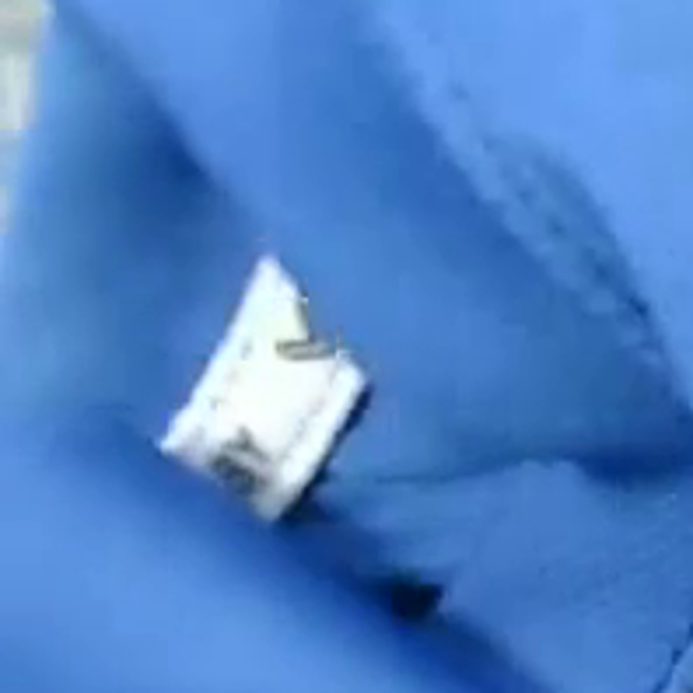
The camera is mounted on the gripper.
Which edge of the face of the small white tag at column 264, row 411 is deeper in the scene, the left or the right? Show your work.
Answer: Normal (right, down, forward): [-0.40, -0.07, -0.91]
Result: Left
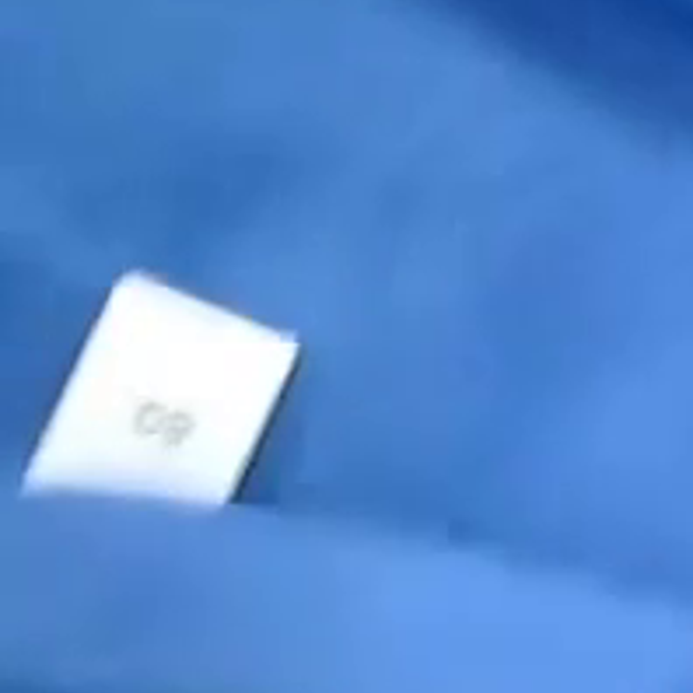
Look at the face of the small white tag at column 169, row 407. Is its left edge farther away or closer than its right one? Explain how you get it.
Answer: Normal (right, down, forward): [-0.23, 0.07, -0.97]
Result: Farther away
